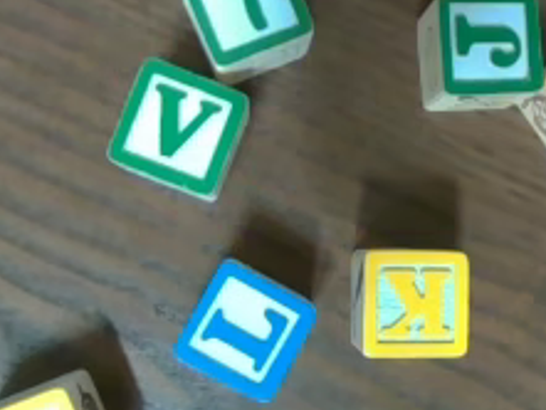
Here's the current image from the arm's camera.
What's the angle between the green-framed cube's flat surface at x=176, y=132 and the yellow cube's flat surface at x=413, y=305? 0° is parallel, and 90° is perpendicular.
3°.
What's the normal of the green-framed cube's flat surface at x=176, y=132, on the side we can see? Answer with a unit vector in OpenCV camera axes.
[0.02, -0.04, -1.00]
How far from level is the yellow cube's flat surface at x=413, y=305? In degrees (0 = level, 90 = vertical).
2°.
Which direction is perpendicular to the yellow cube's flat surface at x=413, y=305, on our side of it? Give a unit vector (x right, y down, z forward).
[0.01, 0.00, -1.00]
